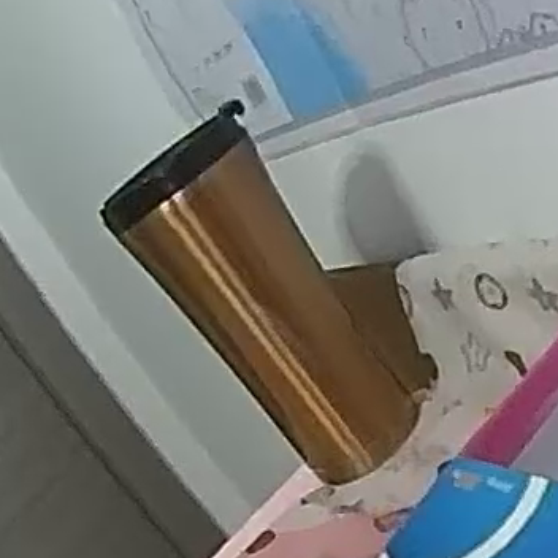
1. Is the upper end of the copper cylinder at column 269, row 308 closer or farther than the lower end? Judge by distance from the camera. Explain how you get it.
Ends: upper column 162, row 153; lower column 383, row 461
Axis, lower to upper (right, down, forward): x=-0.57, y=-0.78, z=-0.25
Result: Closer
